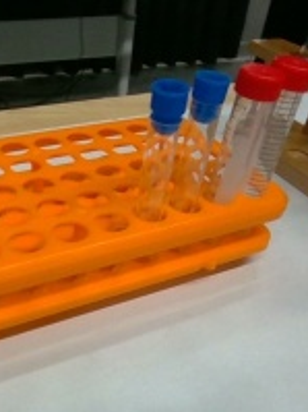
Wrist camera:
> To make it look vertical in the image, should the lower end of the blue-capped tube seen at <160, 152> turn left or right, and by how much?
turn it 10° right
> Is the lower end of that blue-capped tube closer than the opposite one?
no
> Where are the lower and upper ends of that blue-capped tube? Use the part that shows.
<148, 220> and <172, 79>
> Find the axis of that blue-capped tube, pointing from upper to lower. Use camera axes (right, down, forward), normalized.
[-0.13, 0.75, 0.64]
